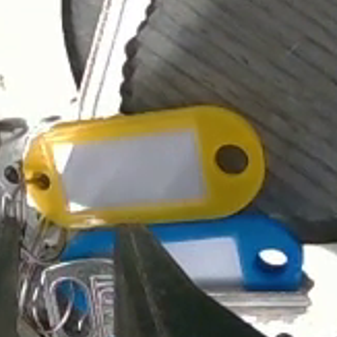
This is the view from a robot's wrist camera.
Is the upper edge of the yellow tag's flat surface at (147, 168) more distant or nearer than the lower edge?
nearer
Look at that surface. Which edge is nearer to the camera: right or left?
right
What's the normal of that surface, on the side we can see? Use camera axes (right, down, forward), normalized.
[-0.18, 0.31, -0.93]
